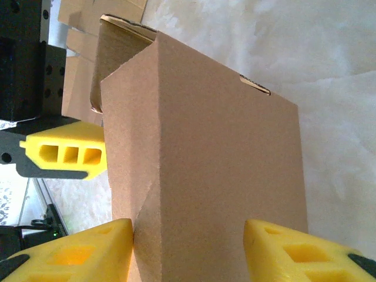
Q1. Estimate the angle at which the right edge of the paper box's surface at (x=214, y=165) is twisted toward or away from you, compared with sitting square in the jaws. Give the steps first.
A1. Normal (right, down, forward): [0.72, -0.10, -0.69]
Line between the fingertips: [1.00, 0.00, 0.00]
Result: 46° away

